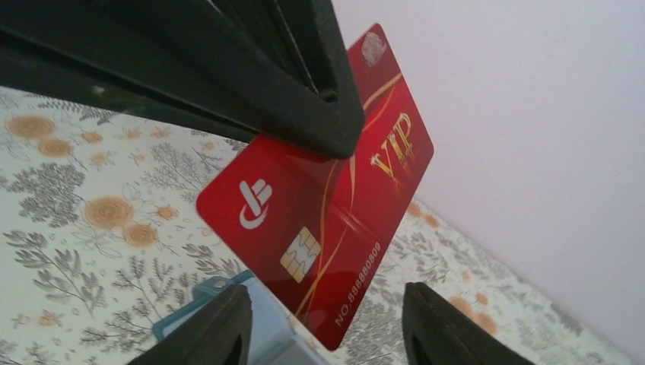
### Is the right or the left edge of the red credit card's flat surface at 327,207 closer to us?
left

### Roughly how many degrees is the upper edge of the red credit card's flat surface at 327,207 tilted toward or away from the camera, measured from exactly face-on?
away by 2 deg

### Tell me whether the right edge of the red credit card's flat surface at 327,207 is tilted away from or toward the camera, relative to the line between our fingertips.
away

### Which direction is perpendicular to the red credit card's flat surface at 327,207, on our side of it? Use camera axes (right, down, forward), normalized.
x=0.70, y=-0.07, z=-0.71

